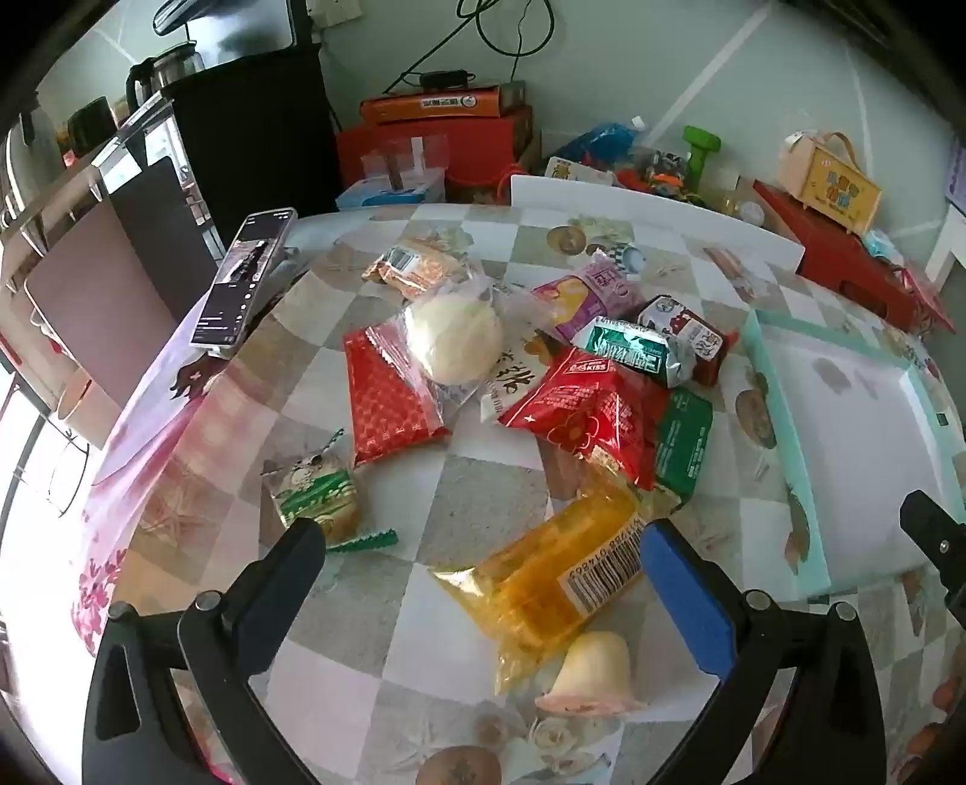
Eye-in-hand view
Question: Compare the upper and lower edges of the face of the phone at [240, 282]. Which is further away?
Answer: upper

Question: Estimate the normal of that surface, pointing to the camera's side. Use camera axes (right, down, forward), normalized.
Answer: [-0.06, -0.29, -0.96]

